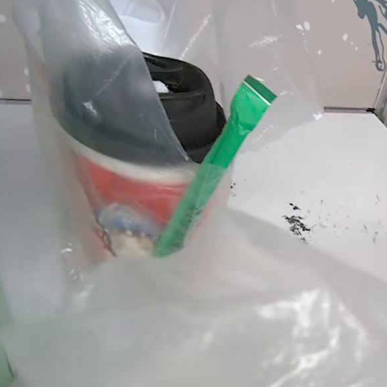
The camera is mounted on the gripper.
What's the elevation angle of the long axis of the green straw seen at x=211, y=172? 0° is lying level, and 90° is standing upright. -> 71 deg
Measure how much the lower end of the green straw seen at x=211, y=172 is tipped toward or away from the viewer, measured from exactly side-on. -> 39 deg away from the viewer
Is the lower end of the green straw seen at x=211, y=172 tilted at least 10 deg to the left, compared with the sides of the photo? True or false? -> True
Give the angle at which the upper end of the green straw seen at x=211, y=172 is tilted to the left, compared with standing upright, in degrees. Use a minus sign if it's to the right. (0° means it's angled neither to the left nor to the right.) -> -19
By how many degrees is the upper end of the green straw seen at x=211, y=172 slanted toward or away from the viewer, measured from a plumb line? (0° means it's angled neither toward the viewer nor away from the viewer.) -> 5 deg toward the viewer
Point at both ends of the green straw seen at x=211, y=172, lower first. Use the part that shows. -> x=160, y=258 and x=263, y=84
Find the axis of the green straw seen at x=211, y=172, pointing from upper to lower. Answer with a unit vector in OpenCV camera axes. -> (-0.40, 0.65, 0.64)
